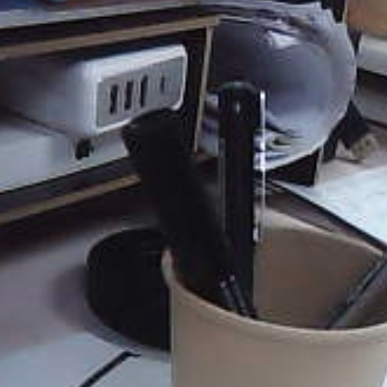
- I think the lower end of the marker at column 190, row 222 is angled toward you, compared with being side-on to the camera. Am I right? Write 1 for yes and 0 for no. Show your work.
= Ends: lower column 235, row 322; upper column 141, row 116
Axis, upper to lower (right, down, forward): (0.38, 0.84, 0.38)
Result: 0
